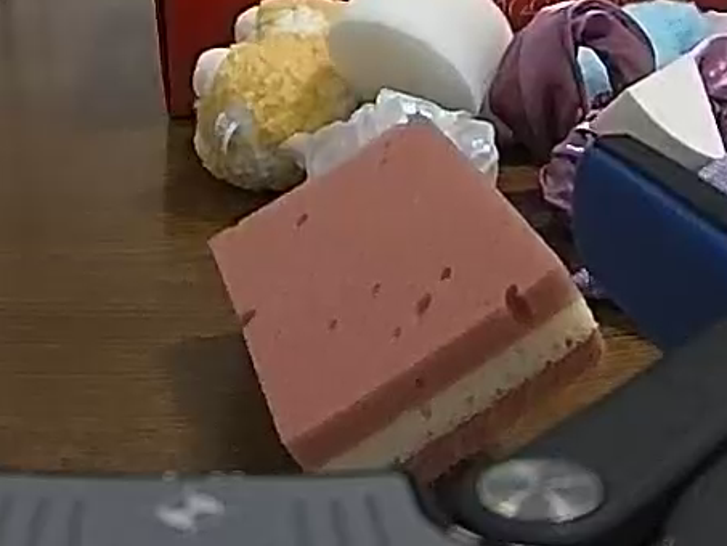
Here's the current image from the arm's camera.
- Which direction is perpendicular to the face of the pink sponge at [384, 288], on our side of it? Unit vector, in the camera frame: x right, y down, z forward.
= (-0.46, -0.71, -0.54)
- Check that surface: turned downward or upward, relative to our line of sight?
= Upward
